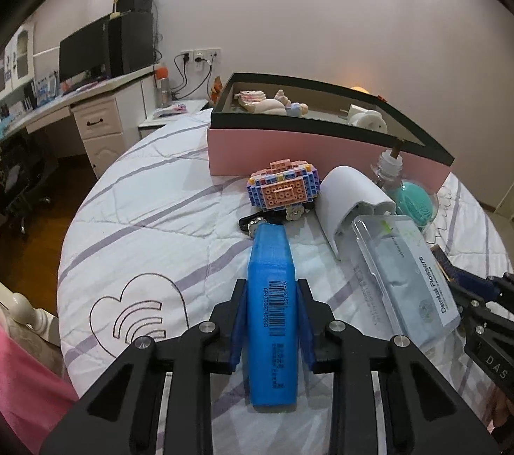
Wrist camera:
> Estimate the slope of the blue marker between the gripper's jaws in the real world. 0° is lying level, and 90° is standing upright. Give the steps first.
Ends: upper (272, 223); lower (272, 405)
Axis, lower to upper (right, down, forward): [0.03, -0.82, 0.57]
Up: [0.07, -0.65, -0.75]
Result: 7 degrees
